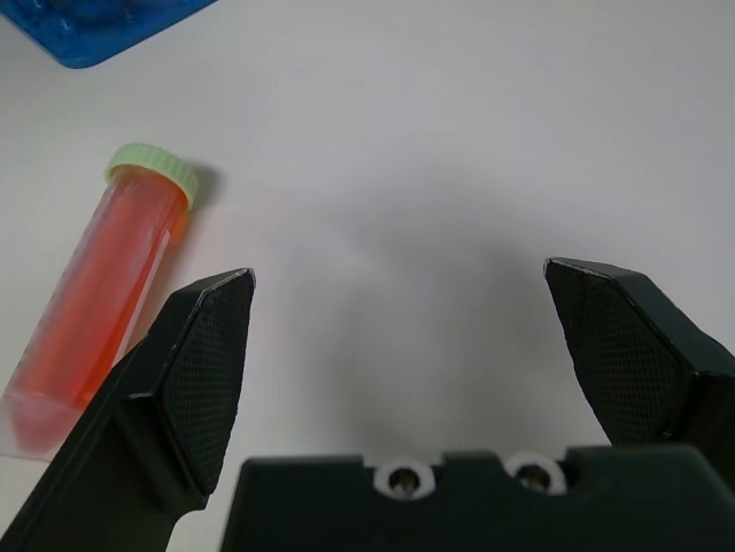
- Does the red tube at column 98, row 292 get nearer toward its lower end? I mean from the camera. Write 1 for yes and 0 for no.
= 1
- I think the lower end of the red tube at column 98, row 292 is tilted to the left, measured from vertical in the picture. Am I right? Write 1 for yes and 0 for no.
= 1
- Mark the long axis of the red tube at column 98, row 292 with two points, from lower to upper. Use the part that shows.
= column 22, row 457 and column 164, row 150
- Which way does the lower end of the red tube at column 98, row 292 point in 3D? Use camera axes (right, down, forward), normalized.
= [-0.15, 0.88, -0.45]
